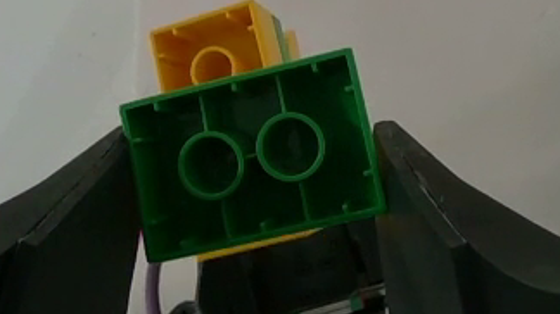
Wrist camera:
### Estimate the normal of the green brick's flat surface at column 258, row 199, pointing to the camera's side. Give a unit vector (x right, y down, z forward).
(-0.10, 0.03, -0.99)

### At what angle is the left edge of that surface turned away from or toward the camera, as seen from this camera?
8 degrees away

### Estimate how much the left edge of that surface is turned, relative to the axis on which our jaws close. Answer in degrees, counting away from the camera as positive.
5

